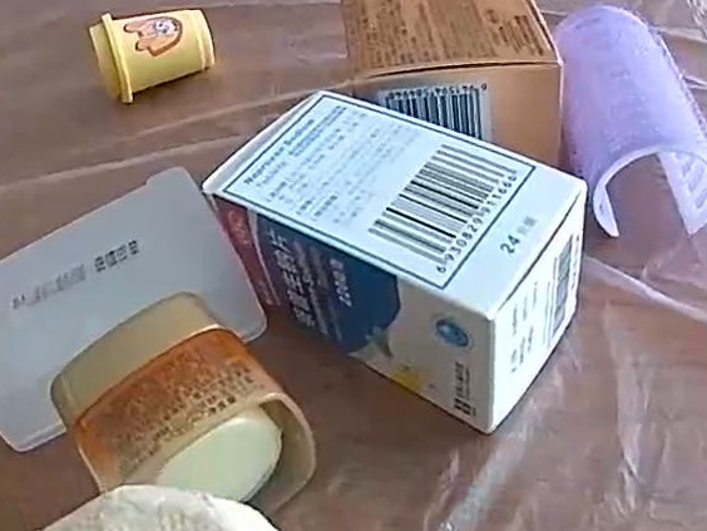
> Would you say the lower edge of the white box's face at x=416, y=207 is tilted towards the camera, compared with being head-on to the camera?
Yes
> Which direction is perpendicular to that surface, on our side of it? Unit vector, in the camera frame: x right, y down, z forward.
[-0.14, -0.66, -0.74]
